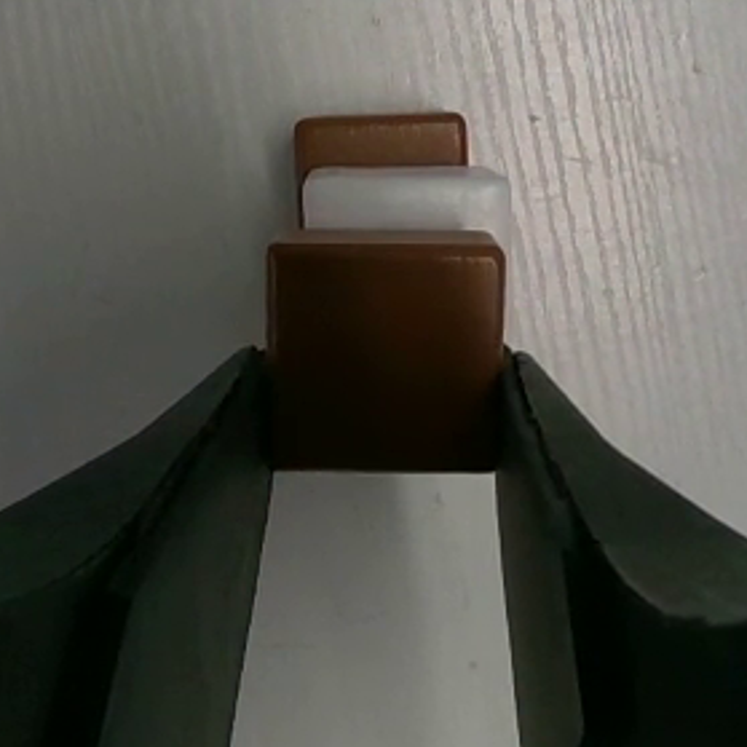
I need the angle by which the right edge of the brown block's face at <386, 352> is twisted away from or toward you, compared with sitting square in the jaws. toward by 1°
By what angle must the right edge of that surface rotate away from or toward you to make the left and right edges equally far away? turn it away from me by 4°
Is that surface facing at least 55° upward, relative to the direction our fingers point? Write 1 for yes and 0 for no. 0
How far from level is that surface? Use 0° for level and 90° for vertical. 6°
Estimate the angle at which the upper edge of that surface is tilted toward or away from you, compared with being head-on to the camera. toward by 13°
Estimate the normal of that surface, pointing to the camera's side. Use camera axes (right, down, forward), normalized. x=-0.08, y=0.24, z=-0.97
